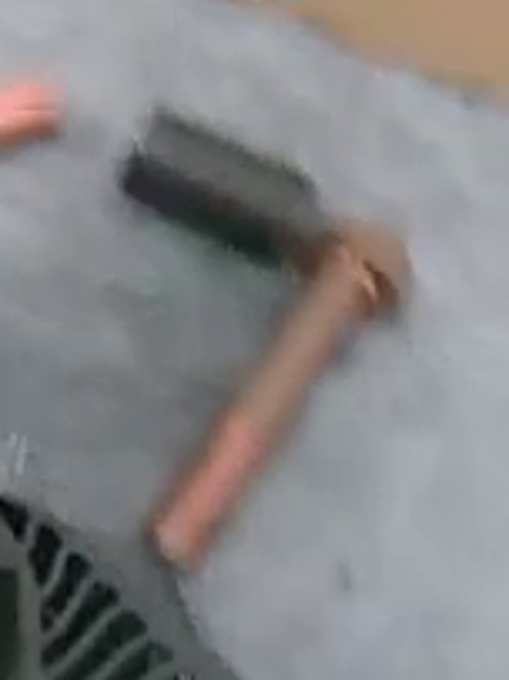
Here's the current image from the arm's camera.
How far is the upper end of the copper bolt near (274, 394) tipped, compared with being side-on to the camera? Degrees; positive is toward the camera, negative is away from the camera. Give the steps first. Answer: Ends: upper (386, 228); lower (164, 558)
Axis, lower to upper (right, down, forward): x=0.49, y=-0.72, z=0.49
Result: -28
